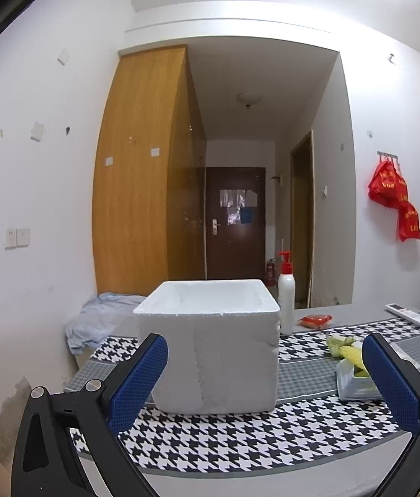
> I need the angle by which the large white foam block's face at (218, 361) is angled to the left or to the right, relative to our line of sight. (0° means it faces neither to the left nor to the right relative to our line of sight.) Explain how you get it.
Normal (right, down, forward): x=-0.05, y=0.09, z=-0.99
Result: 0°.
